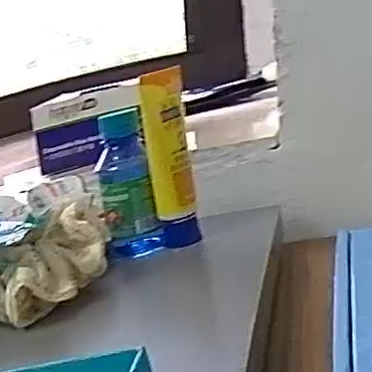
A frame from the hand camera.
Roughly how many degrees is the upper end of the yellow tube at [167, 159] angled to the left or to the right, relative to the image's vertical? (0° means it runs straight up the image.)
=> left by 8 degrees
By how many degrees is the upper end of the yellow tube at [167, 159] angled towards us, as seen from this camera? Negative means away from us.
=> 7
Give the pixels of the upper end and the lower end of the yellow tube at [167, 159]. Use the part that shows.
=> [157, 71] and [181, 247]
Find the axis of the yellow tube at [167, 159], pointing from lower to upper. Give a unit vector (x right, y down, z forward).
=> x=-0.18, y=-0.97, z=-0.16
